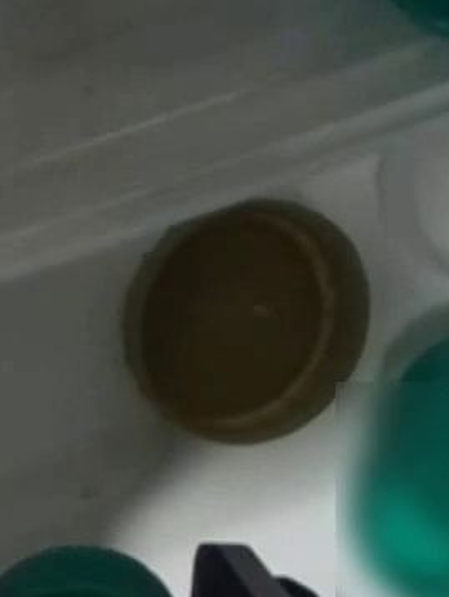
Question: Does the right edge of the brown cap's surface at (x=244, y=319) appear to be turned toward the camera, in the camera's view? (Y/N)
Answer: N

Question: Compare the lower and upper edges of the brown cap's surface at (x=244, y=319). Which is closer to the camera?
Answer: the upper edge

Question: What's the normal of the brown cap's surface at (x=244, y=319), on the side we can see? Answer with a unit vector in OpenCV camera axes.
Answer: (0.37, 0.13, -0.92)

